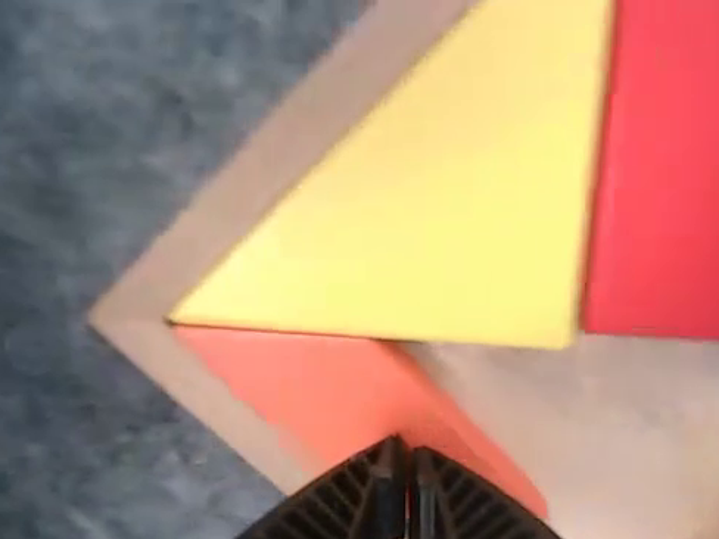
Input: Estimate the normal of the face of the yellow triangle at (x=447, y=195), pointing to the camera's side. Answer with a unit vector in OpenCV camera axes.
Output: (-0.14, 0.21, -0.97)
